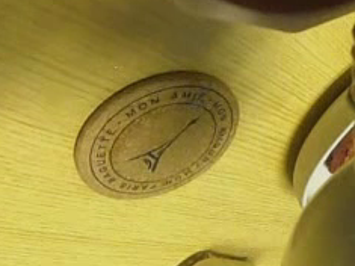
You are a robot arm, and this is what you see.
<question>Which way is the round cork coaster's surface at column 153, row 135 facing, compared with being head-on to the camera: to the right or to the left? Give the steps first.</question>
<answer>Normal (right, down, forward): [0.44, 0.62, -0.65]
Result: Right</answer>
